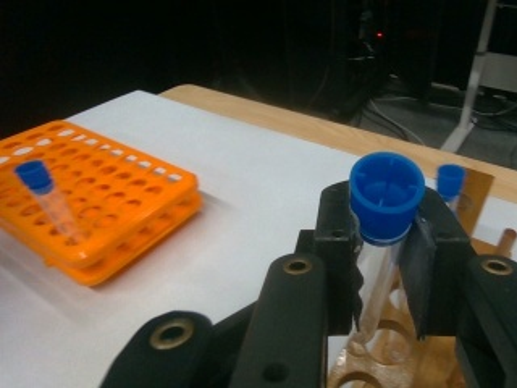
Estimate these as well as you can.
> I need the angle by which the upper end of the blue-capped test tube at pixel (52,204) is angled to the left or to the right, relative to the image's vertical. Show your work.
Ends: upper (26,162); lower (77,242)
Result: 33° to the left
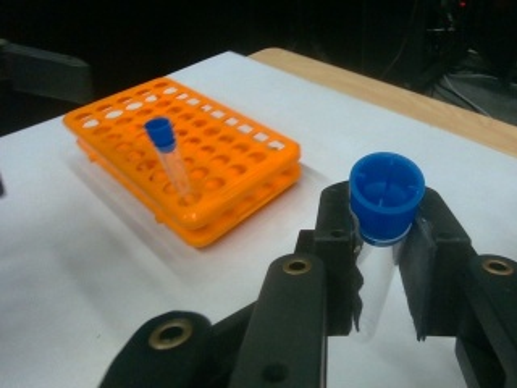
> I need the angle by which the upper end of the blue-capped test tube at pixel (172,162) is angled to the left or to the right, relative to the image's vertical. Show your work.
Ends: upper (154,118); lower (189,204)
Result: 22° to the left
